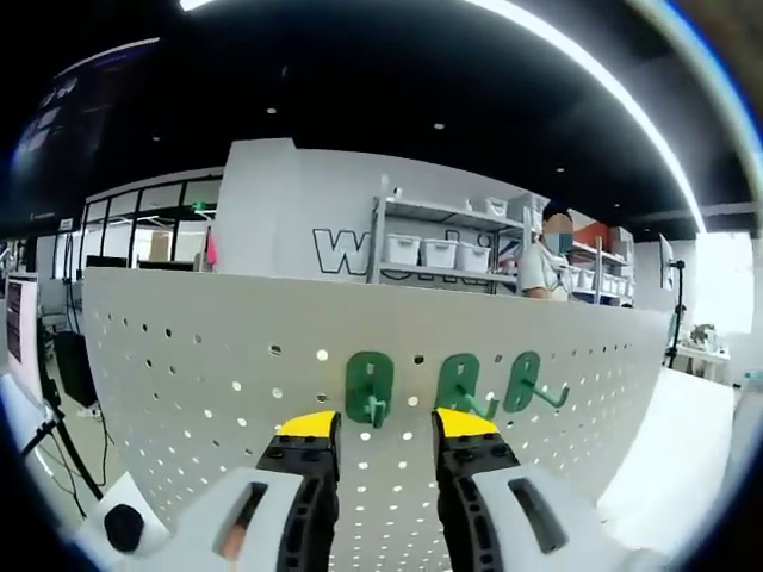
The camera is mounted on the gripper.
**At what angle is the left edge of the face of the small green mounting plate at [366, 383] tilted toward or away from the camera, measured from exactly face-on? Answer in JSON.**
{"direction": "toward", "degrees": 3}

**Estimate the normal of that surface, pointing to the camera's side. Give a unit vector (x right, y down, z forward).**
x=0.11, y=0.04, z=-0.99

